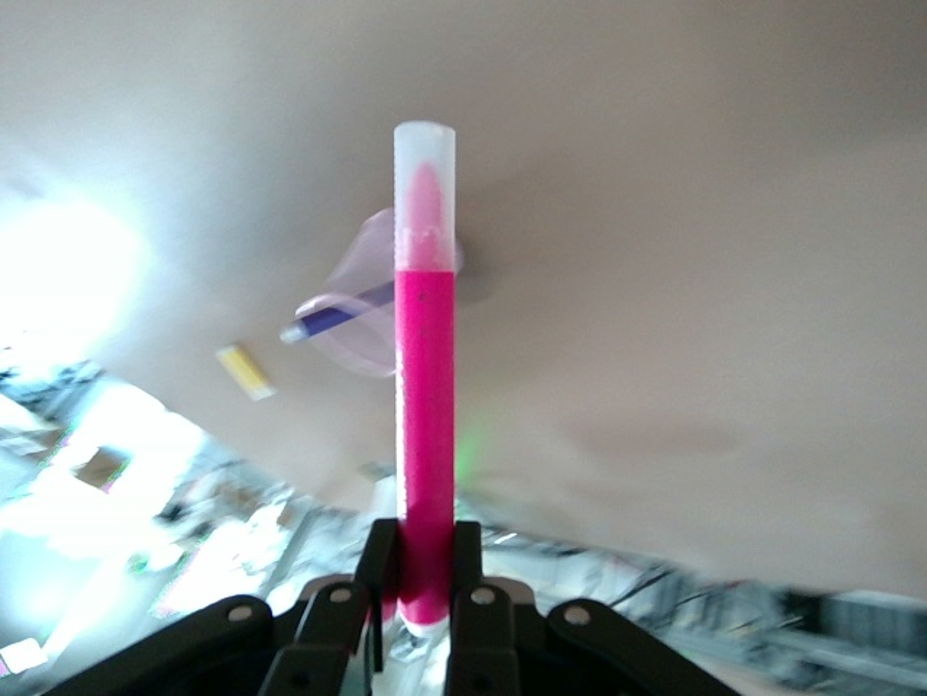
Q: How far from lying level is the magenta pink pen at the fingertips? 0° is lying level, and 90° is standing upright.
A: 48 degrees.
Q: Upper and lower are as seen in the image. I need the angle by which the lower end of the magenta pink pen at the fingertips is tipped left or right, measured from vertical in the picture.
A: 0 degrees.
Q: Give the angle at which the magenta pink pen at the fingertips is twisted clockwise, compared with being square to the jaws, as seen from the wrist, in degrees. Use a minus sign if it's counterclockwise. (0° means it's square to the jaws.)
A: 1
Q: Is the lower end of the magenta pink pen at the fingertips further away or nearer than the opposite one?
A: Further away.
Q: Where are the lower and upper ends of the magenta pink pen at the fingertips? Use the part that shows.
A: column 427, row 633 and column 424, row 122
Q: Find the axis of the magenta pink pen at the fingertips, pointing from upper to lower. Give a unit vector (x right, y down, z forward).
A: (0.00, 1.00, 0.08)
